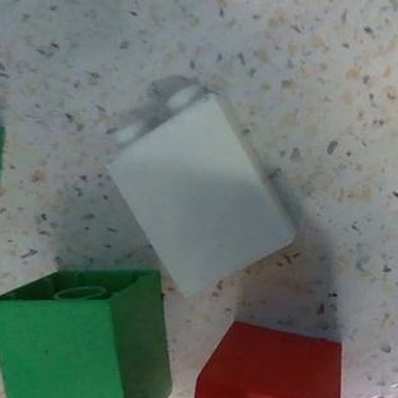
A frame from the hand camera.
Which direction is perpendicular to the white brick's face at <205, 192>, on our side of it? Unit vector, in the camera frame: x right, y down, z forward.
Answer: [-0.29, 0.10, -0.95]
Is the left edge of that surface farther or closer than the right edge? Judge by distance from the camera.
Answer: farther
